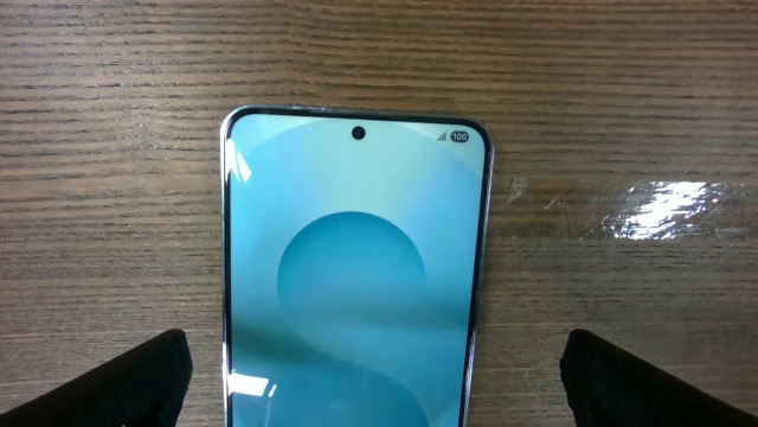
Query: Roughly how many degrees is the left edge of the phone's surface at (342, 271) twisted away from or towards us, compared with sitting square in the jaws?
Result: 2 degrees towards
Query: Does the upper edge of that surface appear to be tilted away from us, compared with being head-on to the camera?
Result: no
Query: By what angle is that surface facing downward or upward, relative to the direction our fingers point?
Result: 16 degrees up
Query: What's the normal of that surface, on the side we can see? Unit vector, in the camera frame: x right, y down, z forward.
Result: (0.03, 0.17, -0.99)
